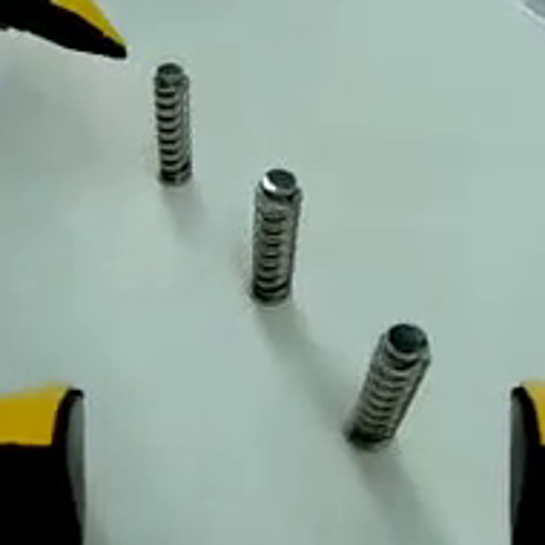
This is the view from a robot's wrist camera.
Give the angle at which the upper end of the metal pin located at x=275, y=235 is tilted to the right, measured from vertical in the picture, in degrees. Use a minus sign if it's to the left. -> 5
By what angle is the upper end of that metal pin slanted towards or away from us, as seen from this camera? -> 46 degrees towards
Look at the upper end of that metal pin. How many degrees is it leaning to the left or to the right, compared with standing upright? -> 1 degree left
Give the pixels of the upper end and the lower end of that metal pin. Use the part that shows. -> x=280, y=168 and x=269, y=303
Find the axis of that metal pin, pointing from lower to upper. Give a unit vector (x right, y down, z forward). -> x=0.06, y=-0.66, z=-0.75
